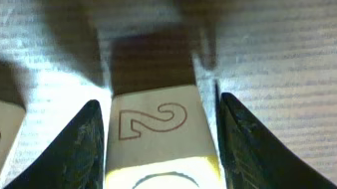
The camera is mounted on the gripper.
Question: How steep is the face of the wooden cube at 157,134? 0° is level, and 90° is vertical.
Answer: 87 deg

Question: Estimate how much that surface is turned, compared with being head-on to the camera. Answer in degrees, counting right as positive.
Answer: -8

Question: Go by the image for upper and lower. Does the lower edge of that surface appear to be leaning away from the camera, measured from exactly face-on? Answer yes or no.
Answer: No

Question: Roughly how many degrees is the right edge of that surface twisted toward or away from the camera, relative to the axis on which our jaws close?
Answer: 6 deg toward

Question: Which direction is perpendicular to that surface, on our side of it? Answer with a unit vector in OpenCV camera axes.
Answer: (-0.09, -0.76, -0.64)

